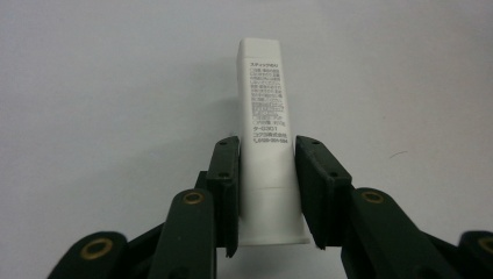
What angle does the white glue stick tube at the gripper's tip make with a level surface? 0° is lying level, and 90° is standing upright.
3 degrees

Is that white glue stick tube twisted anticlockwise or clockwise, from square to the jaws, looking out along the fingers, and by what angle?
anticlockwise by 5 degrees

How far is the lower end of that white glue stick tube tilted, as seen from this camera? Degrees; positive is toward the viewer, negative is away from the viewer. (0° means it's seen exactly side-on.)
23

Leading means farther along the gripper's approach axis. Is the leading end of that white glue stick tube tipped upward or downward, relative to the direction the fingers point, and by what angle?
up by 51 degrees

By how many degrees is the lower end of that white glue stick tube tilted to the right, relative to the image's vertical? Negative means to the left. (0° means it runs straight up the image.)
5

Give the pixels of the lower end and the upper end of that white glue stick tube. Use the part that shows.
<275, 244> and <256, 37>

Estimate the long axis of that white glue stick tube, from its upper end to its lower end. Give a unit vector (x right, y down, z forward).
x=0.06, y=0.94, z=-0.34

